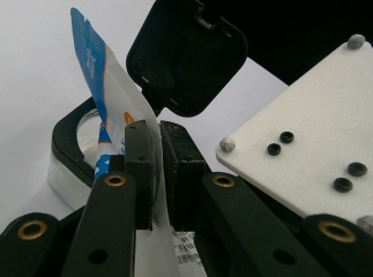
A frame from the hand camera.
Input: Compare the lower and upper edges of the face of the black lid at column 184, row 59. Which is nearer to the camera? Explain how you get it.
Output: Normal (right, down, forward): [-0.29, 0.45, -0.85]
Result: Upper
